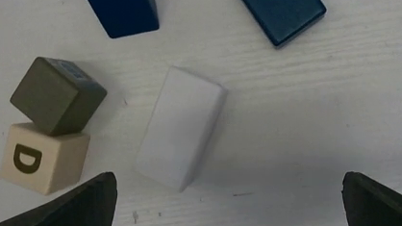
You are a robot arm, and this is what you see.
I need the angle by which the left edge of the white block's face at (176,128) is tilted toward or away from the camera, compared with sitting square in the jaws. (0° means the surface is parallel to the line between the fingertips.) 3° away from the camera
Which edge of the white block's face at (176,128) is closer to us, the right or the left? the right edge
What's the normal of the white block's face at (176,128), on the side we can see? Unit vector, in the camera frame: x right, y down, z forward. x=-0.15, y=0.07, z=-0.99
